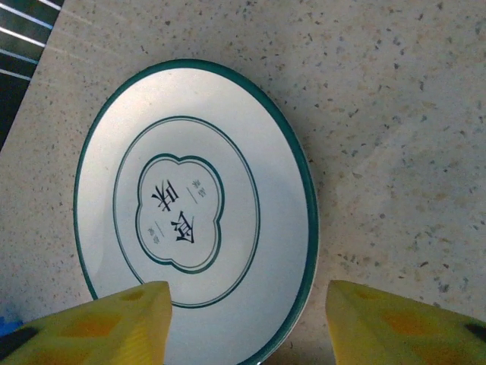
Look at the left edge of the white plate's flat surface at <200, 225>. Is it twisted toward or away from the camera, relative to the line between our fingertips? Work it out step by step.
Normal (right, down, forward): [-0.50, 0.02, -0.87]
Line between the fingertips: [1.00, -0.01, -0.01]
Result: Away from the camera.
